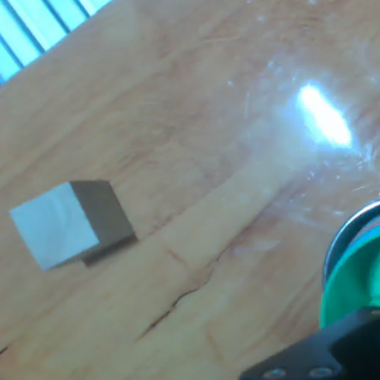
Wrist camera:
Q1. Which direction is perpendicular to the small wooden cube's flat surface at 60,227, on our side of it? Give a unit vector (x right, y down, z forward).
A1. [-0.35, 0.06, -0.94]

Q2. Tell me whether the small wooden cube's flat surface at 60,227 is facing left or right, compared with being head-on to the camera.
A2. left

